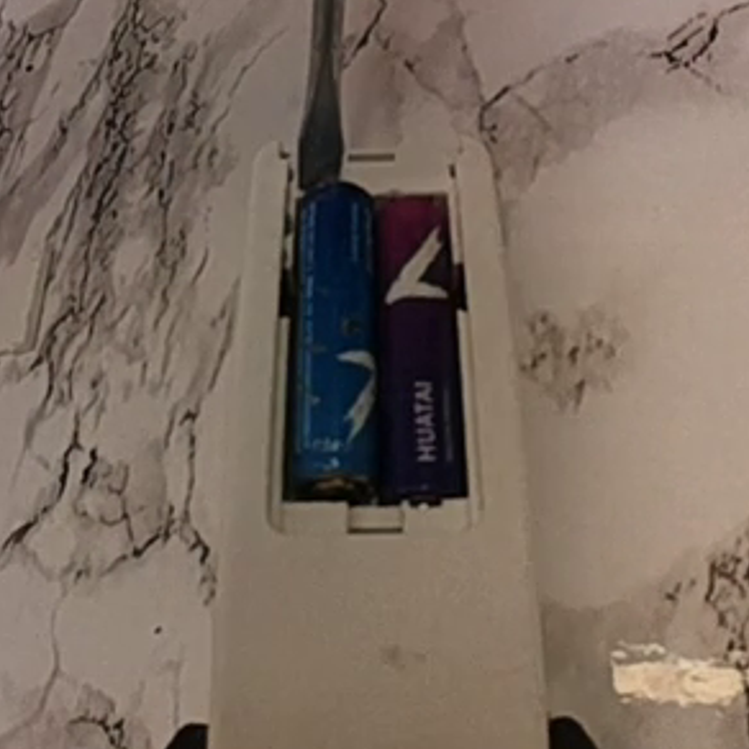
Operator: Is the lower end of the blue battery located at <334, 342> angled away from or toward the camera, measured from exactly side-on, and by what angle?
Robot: 30° toward the camera
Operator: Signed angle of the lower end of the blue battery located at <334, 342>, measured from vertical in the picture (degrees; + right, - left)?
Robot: -1
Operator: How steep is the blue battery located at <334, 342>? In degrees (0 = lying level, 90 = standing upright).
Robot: 1°
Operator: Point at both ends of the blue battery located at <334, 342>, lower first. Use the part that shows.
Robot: <333, 501> and <337, 183>
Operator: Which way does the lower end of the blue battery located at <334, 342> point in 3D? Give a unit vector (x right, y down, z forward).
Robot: x=0.01, y=0.89, z=-0.45
